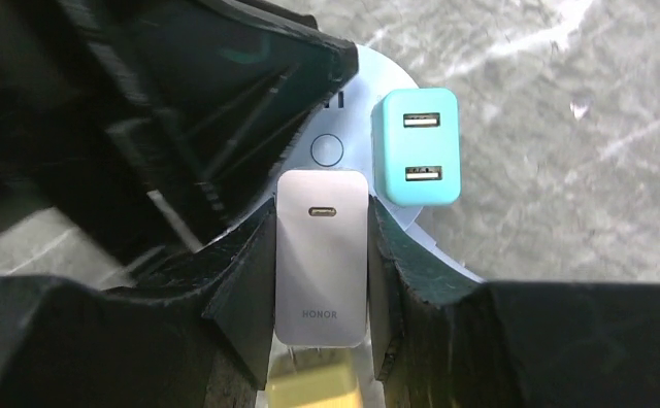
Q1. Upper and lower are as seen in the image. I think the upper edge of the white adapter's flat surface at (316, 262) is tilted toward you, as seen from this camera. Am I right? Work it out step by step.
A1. Normal (right, down, forward): (-0.02, 0.10, -1.00)
Result: yes

